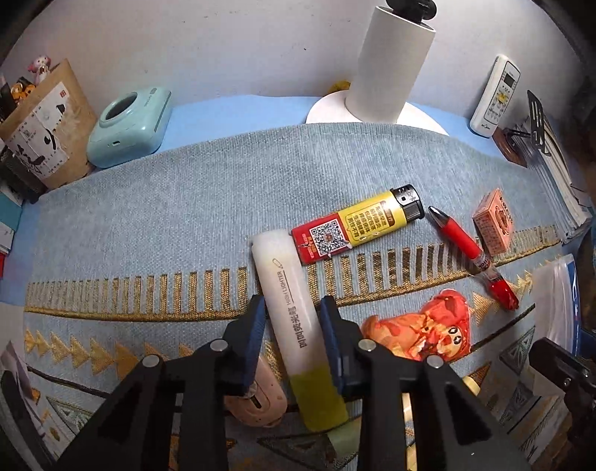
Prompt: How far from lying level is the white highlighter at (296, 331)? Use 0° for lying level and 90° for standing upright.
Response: 2 degrees

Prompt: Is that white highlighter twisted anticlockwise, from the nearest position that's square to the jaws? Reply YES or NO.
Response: YES

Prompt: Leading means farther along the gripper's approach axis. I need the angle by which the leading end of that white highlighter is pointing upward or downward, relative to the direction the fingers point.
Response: upward by 54 degrees

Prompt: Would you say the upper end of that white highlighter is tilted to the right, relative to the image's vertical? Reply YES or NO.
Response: NO

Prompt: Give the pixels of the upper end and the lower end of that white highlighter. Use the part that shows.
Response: (271, 230) and (323, 430)

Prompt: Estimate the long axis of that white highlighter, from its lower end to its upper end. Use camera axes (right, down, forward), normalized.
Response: [-0.25, -0.90, 0.37]

